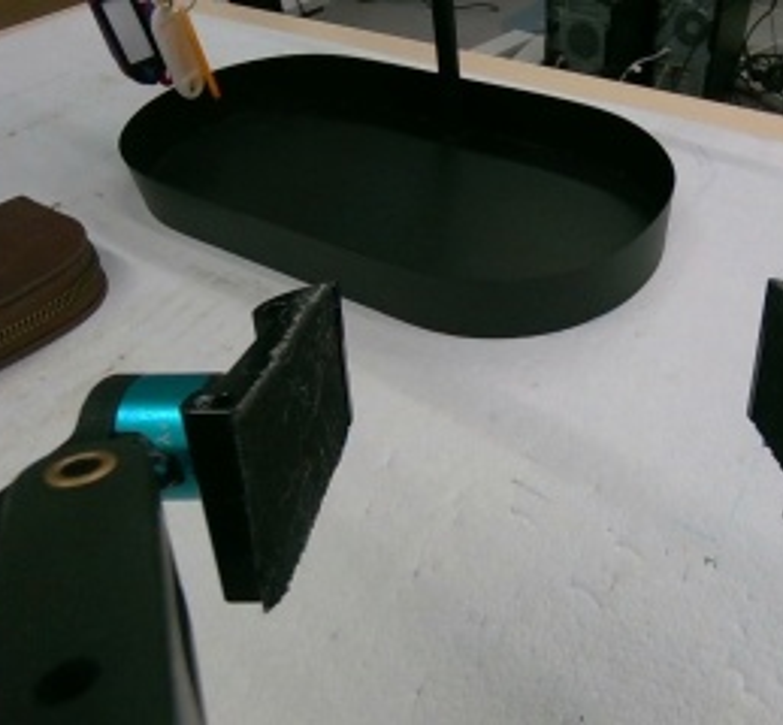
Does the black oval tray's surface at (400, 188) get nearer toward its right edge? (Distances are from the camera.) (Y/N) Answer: Y
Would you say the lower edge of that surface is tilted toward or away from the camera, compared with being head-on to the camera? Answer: Toward
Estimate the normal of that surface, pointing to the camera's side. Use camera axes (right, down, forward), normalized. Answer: x=-0.16, y=-0.68, z=-0.71
